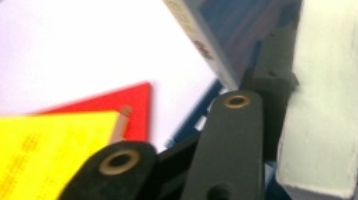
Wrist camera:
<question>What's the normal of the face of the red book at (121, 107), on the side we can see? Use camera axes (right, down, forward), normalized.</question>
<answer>[-0.44, -0.42, -0.80]</answer>
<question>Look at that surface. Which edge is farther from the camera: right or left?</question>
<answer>the left edge</answer>
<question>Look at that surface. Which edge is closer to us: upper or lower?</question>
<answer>the lower edge</answer>
